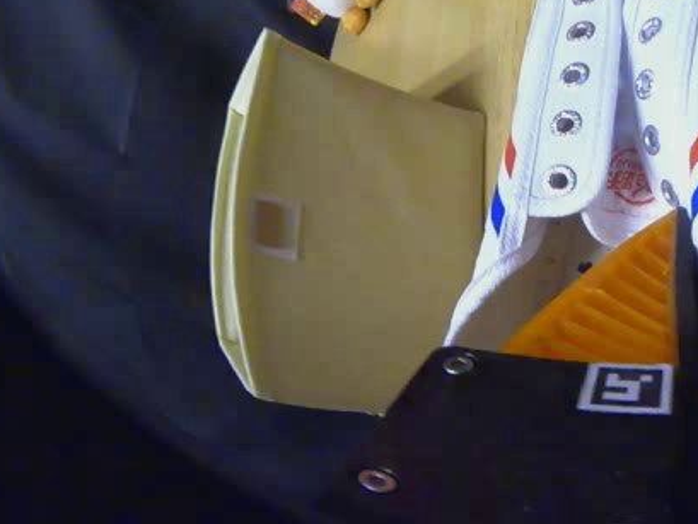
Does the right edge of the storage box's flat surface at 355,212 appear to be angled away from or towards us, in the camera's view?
Away.
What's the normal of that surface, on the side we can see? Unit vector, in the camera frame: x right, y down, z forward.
(0.33, -0.01, -0.95)
